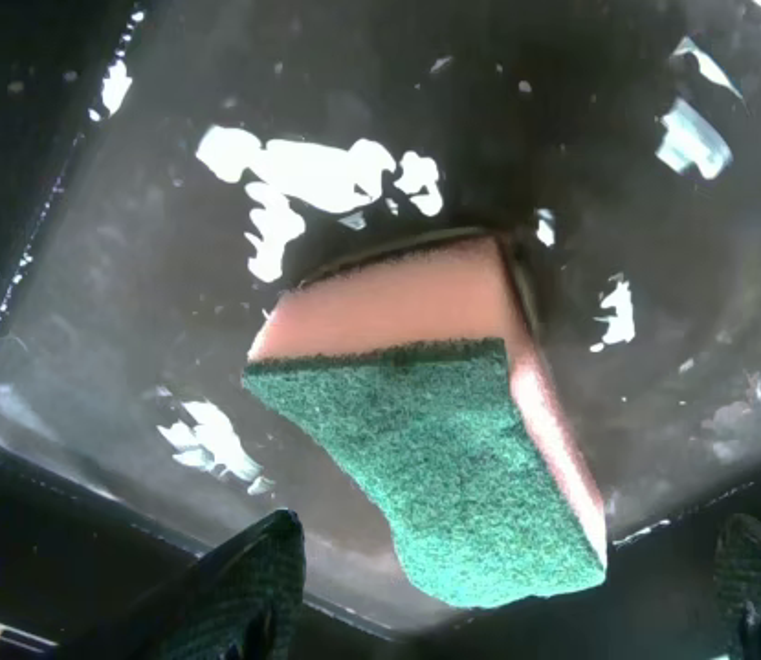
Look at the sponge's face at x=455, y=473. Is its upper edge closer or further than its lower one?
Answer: Closer
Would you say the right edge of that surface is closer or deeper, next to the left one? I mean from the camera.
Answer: Closer
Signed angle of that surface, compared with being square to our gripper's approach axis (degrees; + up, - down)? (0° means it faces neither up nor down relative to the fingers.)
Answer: -14
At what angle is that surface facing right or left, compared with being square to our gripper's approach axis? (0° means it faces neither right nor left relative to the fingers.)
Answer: Left by 4°
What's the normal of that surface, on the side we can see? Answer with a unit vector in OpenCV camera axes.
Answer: [-0.24, 0.65, -0.73]
